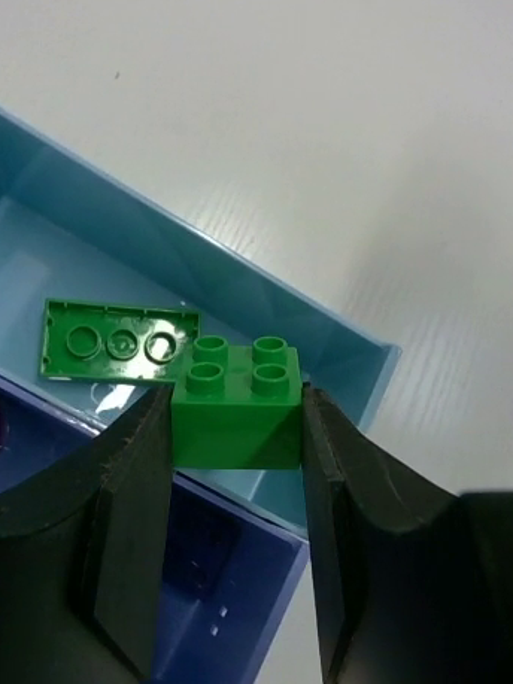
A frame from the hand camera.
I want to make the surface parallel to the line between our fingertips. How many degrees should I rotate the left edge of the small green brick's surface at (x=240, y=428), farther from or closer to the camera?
Turn it 3 deg closer to the camera
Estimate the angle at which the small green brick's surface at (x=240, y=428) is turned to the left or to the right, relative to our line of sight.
5 deg left
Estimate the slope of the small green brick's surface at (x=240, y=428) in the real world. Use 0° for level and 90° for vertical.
42 deg
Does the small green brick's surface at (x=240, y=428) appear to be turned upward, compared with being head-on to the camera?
Nope
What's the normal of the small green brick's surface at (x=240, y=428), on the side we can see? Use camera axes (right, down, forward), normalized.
x=-0.06, y=0.45, z=-0.89
